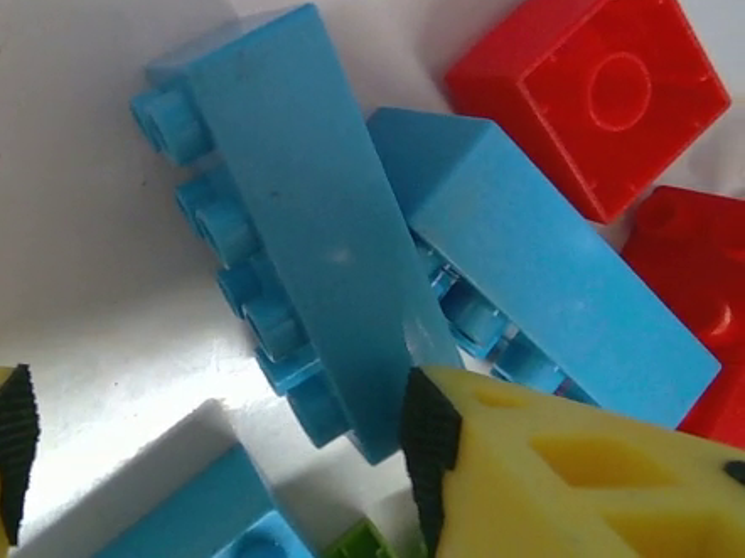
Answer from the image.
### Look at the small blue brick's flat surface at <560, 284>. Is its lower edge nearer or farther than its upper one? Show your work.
Normal (right, down, forward): [0.46, 0.31, -0.83]
Result: Farther.

